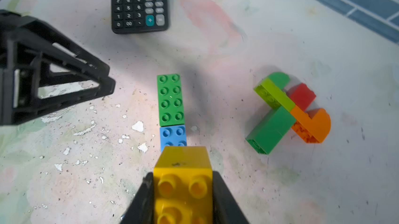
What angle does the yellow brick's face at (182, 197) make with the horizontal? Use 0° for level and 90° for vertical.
10°
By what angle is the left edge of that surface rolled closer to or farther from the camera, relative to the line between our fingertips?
farther by 2°
